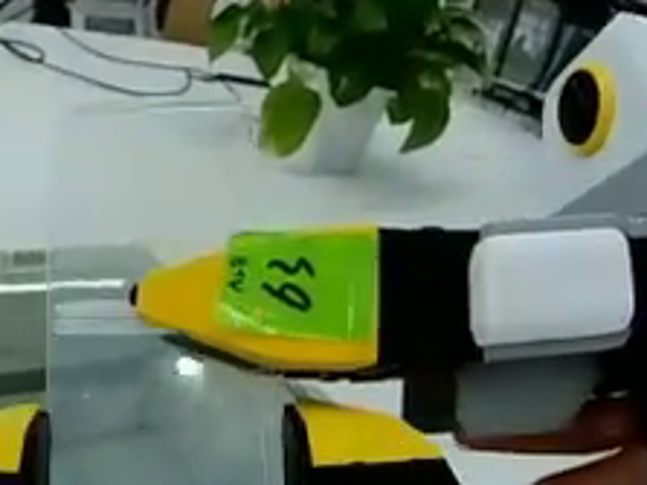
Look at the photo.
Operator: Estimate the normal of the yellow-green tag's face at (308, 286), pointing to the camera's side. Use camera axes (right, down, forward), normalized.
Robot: x=-0.05, y=-0.20, z=-0.98
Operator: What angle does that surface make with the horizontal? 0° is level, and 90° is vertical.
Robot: 58°
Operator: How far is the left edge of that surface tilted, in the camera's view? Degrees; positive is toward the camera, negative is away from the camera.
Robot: -4
